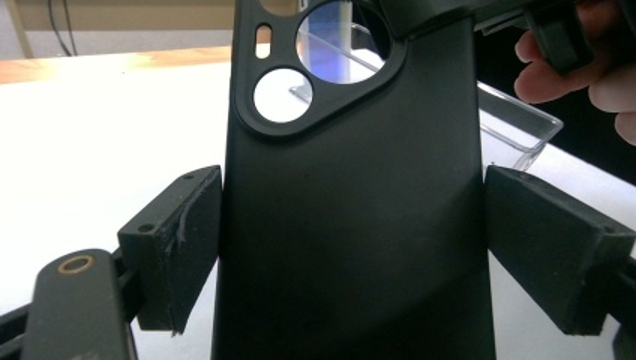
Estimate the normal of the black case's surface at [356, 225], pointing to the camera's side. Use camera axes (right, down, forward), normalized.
[-0.09, -0.16, -0.98]

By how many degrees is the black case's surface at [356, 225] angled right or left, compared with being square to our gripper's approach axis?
6 degrees left

